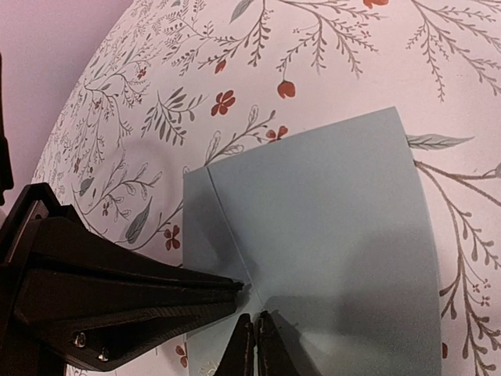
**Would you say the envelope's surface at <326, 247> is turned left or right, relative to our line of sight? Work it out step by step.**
Normal (right, down, forward): x=-0.53, y=-0.27, z=-0.80
Result: Left.

